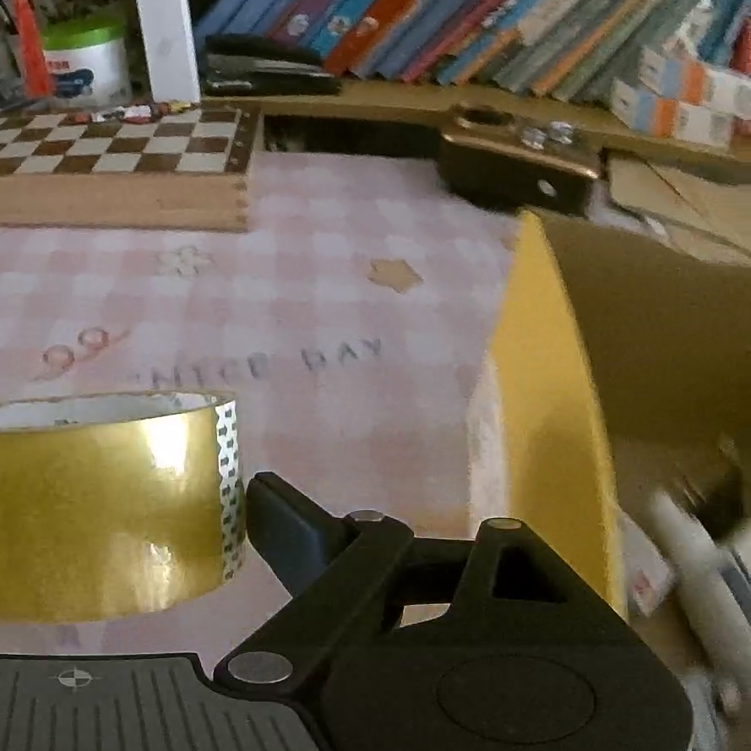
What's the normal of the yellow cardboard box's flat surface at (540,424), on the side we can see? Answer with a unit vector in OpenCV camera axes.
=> x=-0.99, y=-0.15, z=-0.07
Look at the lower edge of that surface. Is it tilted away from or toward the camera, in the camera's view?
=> Toward the camera.
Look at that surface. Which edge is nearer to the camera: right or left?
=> The right edge.
